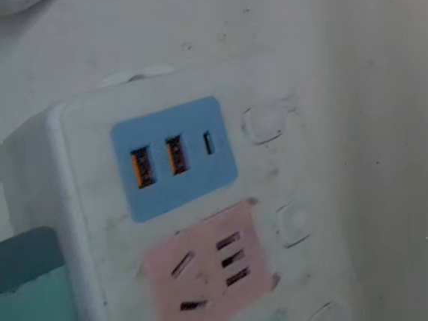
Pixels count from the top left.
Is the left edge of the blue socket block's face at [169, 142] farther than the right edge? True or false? False
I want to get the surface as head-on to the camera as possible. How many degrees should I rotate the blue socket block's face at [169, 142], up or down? Turn it 21 degrees down
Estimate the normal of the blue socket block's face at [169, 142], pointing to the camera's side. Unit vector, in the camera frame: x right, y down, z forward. [0.50, -0.30, -0.81]
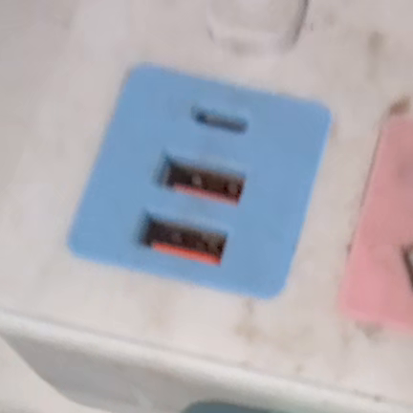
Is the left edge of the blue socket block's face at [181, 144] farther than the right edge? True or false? True
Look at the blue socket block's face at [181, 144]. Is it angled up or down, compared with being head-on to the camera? Up
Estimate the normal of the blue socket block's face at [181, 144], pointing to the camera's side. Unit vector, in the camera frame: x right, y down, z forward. [-0.23, -0.62, -0.75]
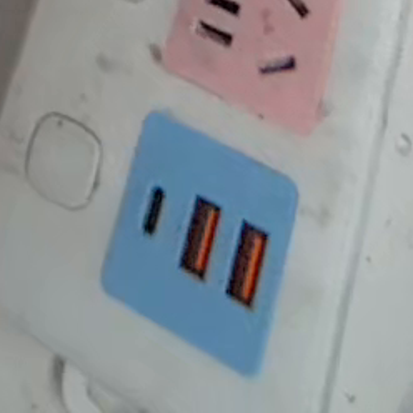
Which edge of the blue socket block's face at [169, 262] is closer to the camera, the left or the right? The right edge
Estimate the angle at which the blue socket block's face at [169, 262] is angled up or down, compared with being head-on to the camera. 0 degrees
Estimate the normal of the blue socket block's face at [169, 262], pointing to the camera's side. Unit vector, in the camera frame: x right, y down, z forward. [-0.12, -0.04, -0.99]
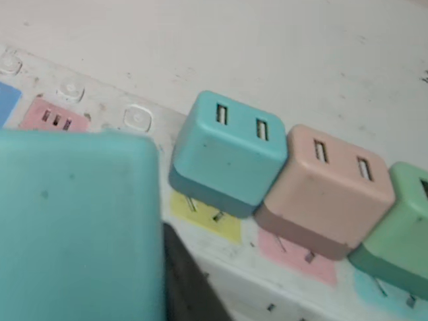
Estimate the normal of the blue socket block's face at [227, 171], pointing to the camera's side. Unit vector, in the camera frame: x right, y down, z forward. [-0.10, 0.72, -0.69]
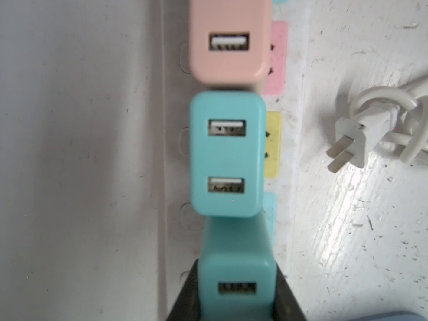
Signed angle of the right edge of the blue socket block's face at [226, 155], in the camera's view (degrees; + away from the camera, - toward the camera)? -7
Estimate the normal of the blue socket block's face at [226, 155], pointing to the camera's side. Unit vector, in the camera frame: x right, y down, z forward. [-0.17, 0.18, -0.97]
